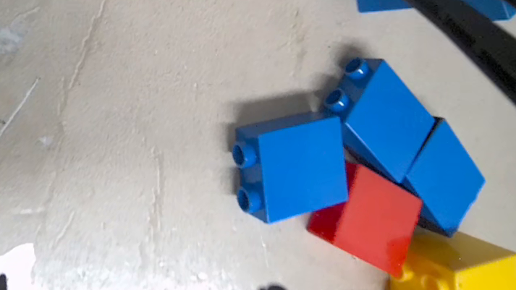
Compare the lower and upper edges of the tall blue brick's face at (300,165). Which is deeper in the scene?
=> lower
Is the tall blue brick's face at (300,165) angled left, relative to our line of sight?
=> nope
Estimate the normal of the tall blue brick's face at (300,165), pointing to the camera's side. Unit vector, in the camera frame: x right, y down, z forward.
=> (0.54, 0.13, -0.83)
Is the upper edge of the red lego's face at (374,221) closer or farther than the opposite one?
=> closer
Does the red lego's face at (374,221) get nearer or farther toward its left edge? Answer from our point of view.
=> nearer
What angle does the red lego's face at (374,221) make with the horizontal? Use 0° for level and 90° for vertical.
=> 2°
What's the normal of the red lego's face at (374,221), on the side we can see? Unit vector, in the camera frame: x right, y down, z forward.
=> (0.54, 0.17, -0.83)
